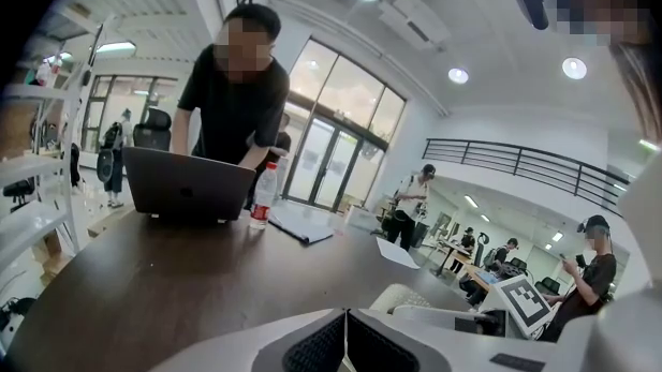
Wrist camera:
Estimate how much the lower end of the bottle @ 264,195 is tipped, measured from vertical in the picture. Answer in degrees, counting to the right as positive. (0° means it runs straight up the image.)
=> -14
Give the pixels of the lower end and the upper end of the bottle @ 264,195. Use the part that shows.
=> 257,228 and 273,162
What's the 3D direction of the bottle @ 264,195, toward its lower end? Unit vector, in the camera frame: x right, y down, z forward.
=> (-0.30, 0.95, -0.06)
